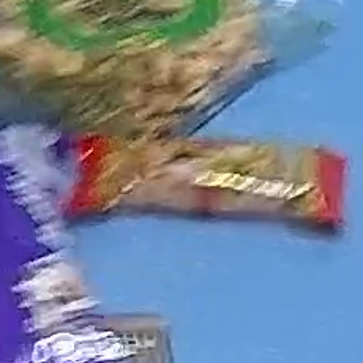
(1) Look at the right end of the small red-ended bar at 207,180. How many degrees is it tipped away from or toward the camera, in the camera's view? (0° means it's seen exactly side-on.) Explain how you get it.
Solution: Ends: right 345,187; left 68,176
Axis, left to right (right, down, forward): x=1.00, y=0.04, z=0.05
Result: 4° away
